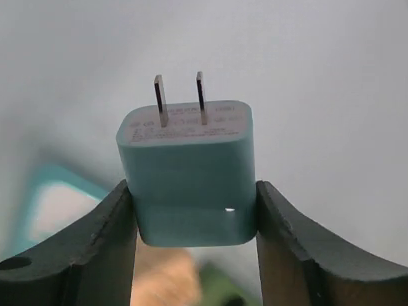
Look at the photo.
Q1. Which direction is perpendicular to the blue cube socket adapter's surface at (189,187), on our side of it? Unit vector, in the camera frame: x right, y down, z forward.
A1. x=-0.04, y=0.47, z=-0.88

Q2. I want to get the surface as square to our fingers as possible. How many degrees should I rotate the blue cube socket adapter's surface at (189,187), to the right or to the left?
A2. Turn it right by 3 degrees

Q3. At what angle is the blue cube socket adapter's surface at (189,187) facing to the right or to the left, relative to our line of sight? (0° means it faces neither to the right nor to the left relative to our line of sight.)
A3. Left by 5 degrees

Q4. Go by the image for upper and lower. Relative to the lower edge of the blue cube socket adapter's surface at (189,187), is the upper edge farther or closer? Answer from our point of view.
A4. Closer

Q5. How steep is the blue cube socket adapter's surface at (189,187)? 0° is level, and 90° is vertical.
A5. 36 degrees

